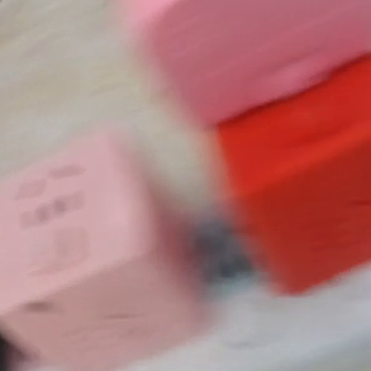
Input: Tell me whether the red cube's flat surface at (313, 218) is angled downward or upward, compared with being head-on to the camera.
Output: Down
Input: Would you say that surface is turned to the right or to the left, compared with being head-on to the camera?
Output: Right
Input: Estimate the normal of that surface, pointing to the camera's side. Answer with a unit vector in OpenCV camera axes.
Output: [0.24, 0.72, -0.66]
